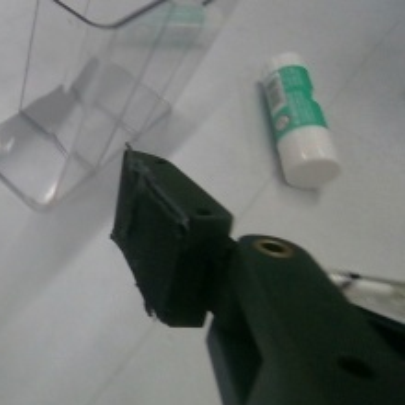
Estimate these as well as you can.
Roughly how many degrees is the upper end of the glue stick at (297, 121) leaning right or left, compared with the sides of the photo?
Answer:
14° left
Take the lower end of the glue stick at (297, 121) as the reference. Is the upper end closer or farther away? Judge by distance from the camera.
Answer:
farther away
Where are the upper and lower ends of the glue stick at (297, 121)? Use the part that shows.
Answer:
(281, 54) and (314, 187)
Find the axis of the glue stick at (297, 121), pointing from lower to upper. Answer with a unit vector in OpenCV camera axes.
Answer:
(-0.05, -0.81, 0.58)
